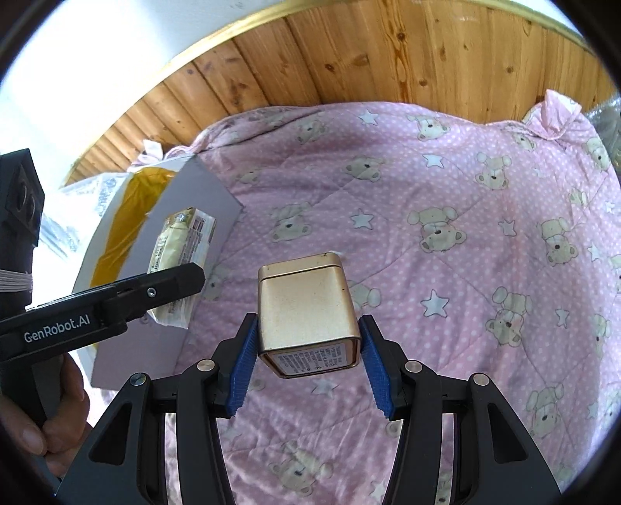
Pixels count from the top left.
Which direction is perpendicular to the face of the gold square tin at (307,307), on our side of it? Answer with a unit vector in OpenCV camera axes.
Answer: (-0.16, -0.62, -0.77)
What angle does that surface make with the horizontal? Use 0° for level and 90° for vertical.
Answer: 15°.
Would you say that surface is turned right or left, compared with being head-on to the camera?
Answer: Left.
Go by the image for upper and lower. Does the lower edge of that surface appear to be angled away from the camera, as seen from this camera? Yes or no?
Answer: No.
